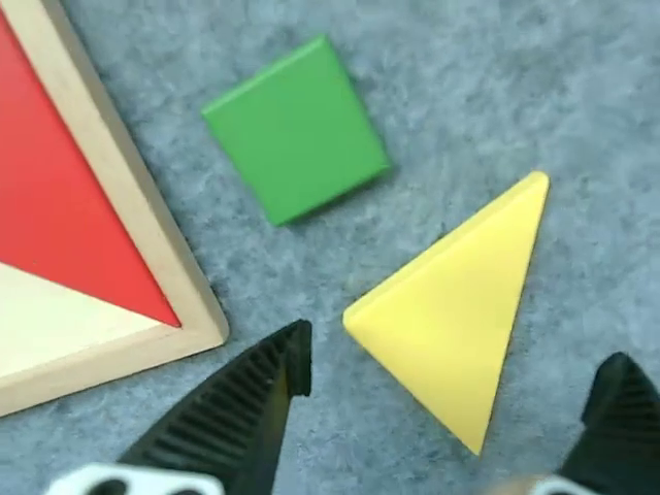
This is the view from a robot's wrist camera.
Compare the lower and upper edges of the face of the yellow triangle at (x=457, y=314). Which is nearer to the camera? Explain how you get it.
Normal (right, down, forward): x=0.00, y=0.37, z=-0.93
Result: Upper.
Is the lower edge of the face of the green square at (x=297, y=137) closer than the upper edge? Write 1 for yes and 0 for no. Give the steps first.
Normal (right, down, forward): x=-0.05, y=0.40, z=-0.92
Result: 0
